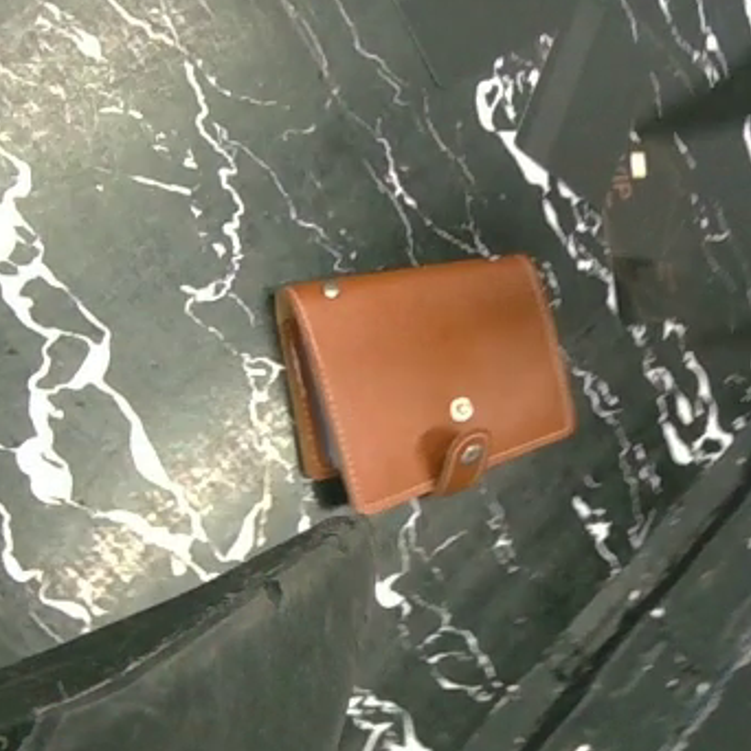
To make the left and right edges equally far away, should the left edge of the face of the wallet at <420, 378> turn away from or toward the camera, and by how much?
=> turn it away from the camera by 30 degrees
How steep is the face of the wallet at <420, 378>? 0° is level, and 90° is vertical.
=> 4 degrees
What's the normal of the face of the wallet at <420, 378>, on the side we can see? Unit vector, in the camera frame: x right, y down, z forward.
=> x=0.45, y=-0.09, z=-0.89
